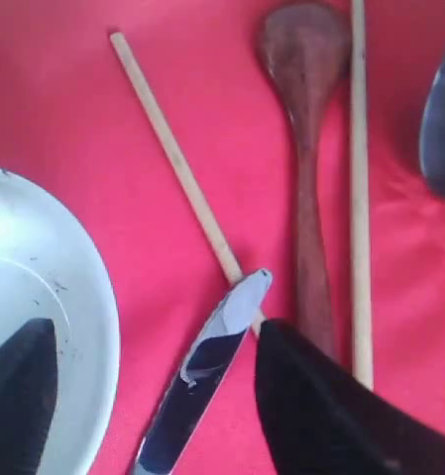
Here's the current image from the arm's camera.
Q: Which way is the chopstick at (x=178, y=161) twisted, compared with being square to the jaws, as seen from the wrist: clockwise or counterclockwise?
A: counterclockwise
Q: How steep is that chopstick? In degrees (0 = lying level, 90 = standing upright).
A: 0 deg
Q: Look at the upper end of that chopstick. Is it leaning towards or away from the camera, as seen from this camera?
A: away from the camera
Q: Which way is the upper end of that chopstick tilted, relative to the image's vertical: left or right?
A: left
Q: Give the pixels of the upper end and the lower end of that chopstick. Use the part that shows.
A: (x=114, y=33) and (x=238, y=282)
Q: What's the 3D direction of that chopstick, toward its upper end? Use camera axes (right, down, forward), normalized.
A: x=-0.43, y=-0.87, z=0.22
